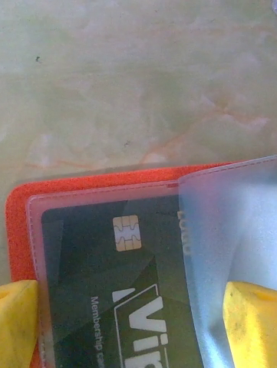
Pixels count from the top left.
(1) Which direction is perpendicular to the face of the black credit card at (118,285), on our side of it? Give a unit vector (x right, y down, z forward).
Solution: (0.23, -0.16, -0.96)
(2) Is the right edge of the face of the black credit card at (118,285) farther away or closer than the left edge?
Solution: Farther away.
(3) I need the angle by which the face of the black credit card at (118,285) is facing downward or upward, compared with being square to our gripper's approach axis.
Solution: Upward by 39 deg.
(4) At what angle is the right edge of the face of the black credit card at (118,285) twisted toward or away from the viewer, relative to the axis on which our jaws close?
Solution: Away from the viewer by 12 deg.
